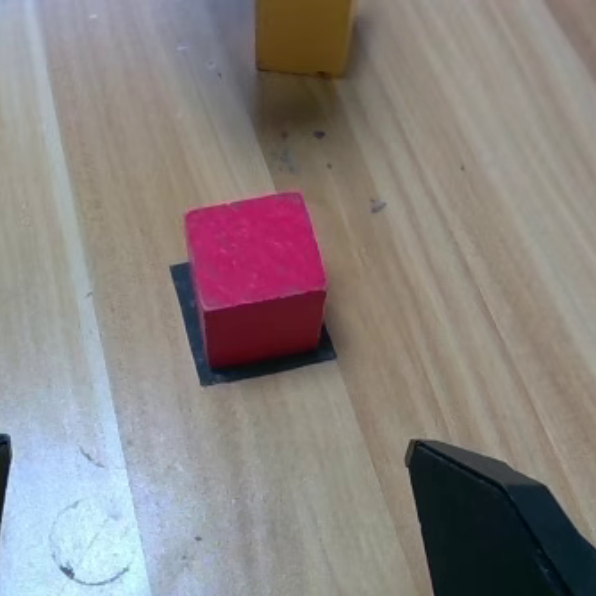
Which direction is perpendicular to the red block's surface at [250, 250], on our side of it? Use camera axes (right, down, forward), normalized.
(0.06, -0.53, -0.85)
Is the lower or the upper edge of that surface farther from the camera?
Upper
